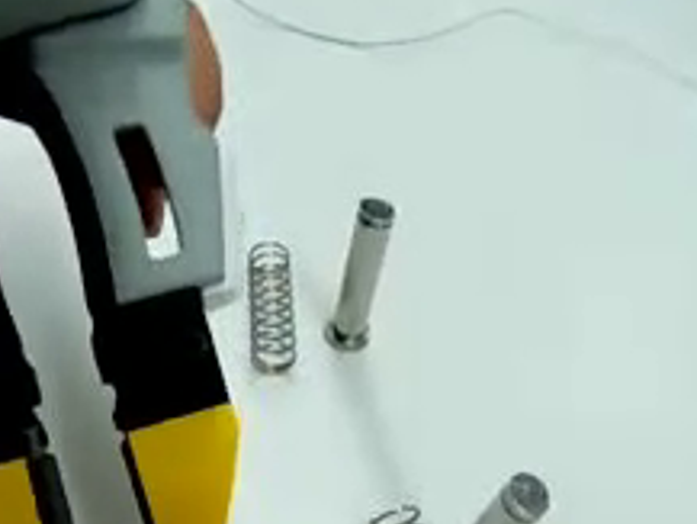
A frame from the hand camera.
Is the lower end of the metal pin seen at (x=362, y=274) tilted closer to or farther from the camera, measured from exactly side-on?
Farther from the camera.

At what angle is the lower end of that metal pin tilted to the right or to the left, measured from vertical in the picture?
To the left by 13 degrees.

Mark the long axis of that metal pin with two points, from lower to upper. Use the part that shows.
(x=343, y=350) and (x=379, y=198)

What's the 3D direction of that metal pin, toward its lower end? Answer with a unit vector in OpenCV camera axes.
(-0.16, 0.71, 0.68)

